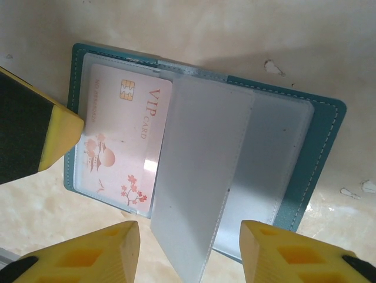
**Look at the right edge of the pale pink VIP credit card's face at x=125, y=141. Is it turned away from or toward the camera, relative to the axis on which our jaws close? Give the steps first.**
Normal (right, down, forward): [-0.27, 0.20, -0.94]
Line between the fingertips: [1.00, 0.00, 0.00]
Result: toward

